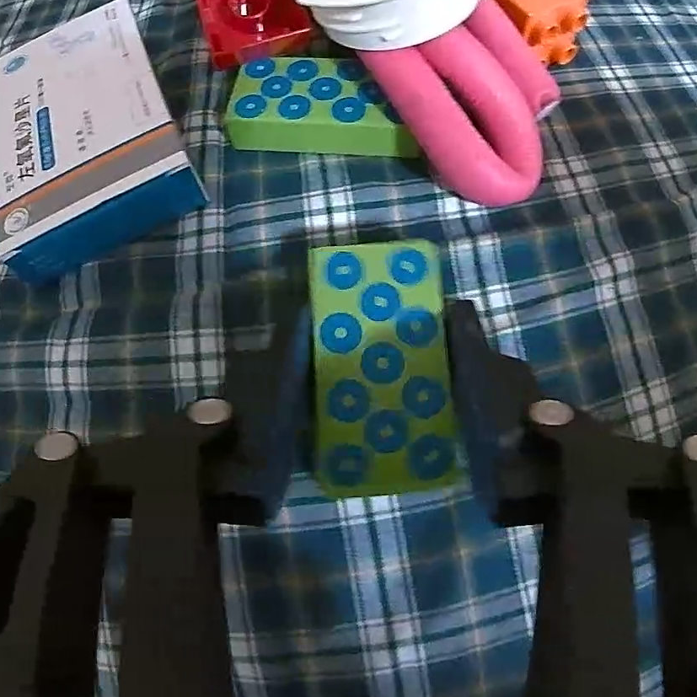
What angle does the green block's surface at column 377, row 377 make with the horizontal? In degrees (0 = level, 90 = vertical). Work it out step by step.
Normal (right, down, forward): (-0.07, -0.17, -0.98)
Up: (-0.04, -0.28, -0.96)
Result: 6 degrees
